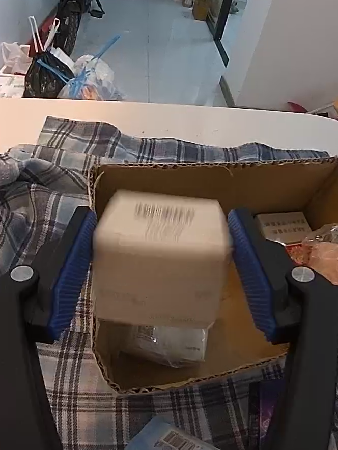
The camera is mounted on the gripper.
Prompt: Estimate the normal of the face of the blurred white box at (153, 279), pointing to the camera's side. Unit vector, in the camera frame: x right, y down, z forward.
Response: (0.02, 0.46, -0.89)

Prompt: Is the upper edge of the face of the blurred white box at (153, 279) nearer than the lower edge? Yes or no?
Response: yes

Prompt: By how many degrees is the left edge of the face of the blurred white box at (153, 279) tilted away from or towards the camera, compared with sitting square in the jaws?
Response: away by 1°

